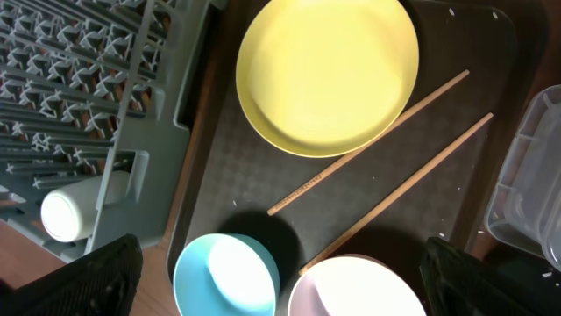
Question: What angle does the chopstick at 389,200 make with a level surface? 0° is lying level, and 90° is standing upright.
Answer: 0 degrees.

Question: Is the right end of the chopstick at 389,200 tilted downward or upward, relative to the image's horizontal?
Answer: Upward.

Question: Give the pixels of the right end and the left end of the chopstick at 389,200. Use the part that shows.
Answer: 491,114 and 300,274

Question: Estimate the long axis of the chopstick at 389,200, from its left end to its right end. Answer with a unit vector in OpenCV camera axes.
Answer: x=0.69, y=-0.68, z=-0.22

